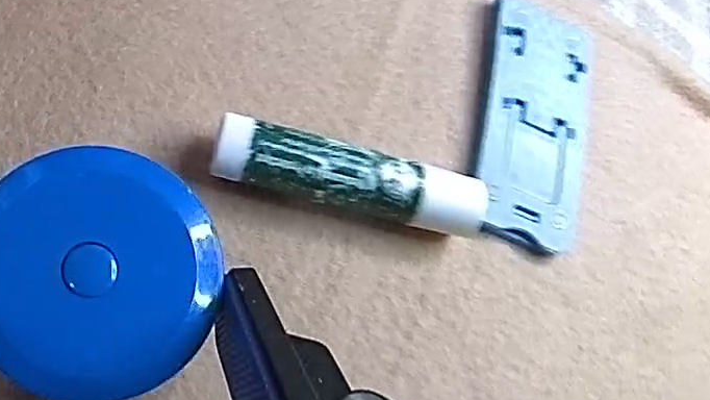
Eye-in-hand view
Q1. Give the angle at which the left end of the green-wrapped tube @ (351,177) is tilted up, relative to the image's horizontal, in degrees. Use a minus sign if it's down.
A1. 16

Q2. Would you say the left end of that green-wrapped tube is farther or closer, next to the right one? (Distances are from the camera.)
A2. closer

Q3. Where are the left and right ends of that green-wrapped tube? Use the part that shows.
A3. (216,139) and (485,216)

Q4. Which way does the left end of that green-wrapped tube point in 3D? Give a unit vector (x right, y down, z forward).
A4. [-0.92, -0.26, -0.29]

